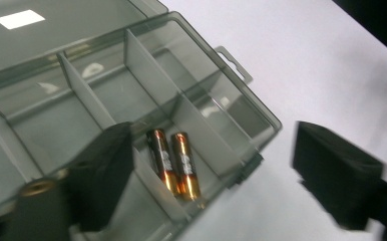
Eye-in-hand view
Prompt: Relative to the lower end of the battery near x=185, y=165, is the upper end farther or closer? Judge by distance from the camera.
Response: Farther

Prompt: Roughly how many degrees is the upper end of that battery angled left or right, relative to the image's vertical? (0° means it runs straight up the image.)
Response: Left by 11°

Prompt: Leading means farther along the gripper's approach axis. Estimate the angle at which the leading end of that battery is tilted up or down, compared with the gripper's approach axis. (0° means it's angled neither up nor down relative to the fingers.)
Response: Up by 51°

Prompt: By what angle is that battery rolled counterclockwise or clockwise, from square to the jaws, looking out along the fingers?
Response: Counterclockwise by 15°

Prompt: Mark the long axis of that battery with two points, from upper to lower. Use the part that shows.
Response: x=178, y=132 and x=192, y=199

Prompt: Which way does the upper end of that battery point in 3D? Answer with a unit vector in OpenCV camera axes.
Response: (-0.21, -0.91, 0.35)

